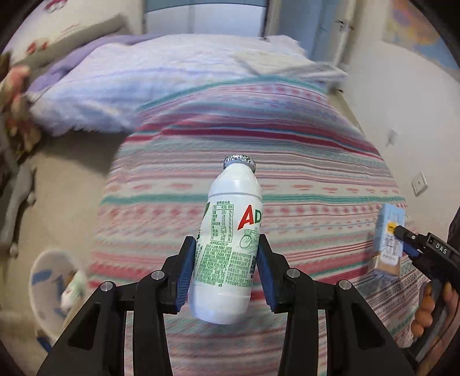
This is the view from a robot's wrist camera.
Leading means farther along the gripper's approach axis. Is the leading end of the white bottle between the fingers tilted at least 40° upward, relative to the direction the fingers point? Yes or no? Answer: Yes.
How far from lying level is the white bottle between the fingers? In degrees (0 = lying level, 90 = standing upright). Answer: 9°.
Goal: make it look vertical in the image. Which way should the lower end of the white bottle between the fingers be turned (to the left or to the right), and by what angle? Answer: Turn it to the right by 9°.
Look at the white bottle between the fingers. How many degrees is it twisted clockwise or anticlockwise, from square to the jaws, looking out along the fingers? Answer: Clockwise by 12°.
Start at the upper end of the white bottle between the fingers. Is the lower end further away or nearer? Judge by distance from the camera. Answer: Nearer.
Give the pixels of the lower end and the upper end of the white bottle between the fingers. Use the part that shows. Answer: (214, 323) and (241, 155)
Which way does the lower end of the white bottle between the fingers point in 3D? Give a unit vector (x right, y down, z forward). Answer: x=-0.15, y=0.87, z=-0.46
